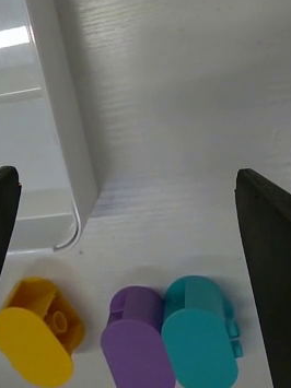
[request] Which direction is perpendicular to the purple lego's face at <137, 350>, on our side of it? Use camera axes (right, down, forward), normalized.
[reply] [-0.13, 0.41, -0.90]
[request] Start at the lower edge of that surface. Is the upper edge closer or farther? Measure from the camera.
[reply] Closer
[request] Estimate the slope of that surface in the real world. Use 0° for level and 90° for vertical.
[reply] 2 degrees
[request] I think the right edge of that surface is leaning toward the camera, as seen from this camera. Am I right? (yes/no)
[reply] Yes
